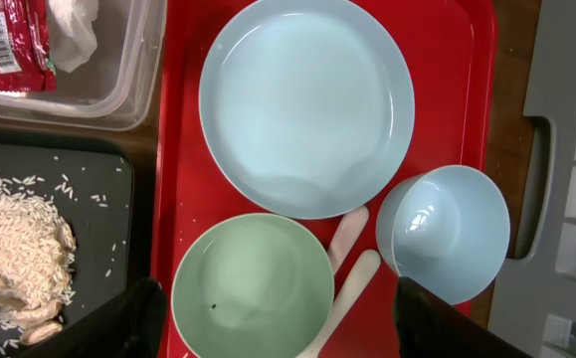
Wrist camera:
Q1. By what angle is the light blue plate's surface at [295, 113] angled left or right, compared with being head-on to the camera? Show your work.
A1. Normal (right, down, forward): x=0.25, y=0.07, z=-0.97
Result: 16 degrees right

